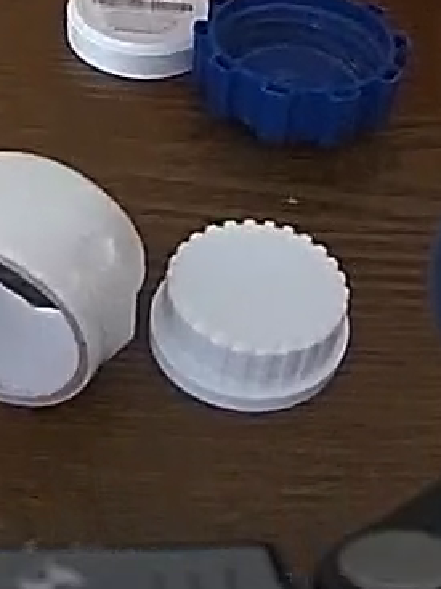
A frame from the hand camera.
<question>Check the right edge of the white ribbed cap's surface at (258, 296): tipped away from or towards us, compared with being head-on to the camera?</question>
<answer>Away</answer>
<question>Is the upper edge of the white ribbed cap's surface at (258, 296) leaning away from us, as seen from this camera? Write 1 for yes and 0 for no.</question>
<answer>1</answer>
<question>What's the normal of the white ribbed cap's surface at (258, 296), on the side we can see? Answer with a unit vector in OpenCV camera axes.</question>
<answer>(0.13, -0.66, -0.74)</answer>
